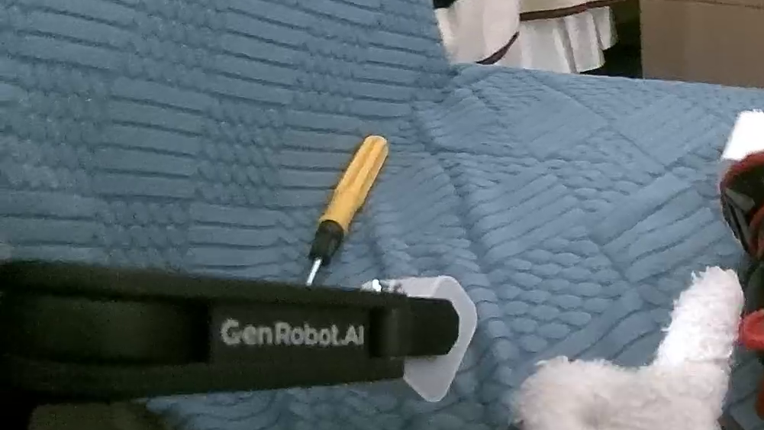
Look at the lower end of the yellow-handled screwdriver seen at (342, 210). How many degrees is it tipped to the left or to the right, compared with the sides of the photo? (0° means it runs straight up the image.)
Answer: left by 27°
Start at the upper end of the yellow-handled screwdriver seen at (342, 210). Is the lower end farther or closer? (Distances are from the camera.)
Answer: closer
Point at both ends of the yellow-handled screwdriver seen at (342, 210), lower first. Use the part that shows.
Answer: (306, 285) and (381, 136)
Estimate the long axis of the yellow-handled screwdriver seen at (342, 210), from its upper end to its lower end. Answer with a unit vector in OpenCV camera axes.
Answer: (-0.30, 0.68, -0.67)
